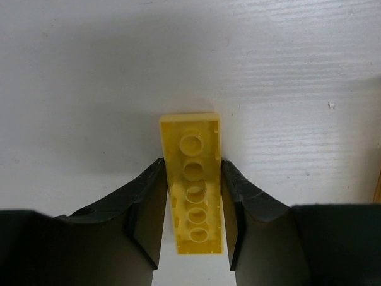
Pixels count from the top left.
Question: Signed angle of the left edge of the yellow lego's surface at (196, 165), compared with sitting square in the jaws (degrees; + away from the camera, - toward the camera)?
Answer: 0

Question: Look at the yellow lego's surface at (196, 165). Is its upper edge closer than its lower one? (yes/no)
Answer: Yes

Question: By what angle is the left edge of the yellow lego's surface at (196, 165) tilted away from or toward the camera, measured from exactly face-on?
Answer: Away by 1°

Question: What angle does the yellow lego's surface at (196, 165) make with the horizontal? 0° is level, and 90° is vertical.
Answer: 1°

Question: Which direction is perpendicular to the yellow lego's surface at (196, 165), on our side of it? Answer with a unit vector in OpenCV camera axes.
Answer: [-0.04, 0.42, -0.91]

